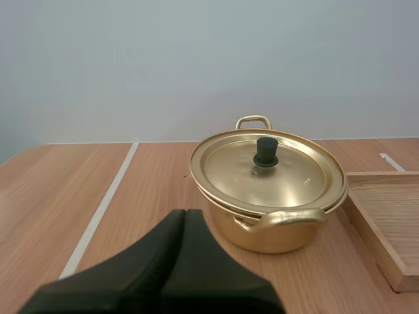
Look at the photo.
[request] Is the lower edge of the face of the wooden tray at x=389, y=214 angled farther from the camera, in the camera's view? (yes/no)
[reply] No.
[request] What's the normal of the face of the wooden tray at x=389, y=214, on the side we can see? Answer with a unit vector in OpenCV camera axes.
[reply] (-0.04, -0.86, -0.51)
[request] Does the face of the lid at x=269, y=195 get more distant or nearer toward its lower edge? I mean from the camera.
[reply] Nearer.
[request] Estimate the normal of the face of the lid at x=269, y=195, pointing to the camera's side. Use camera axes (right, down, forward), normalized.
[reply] (-0.01, -0.86, -0.51)
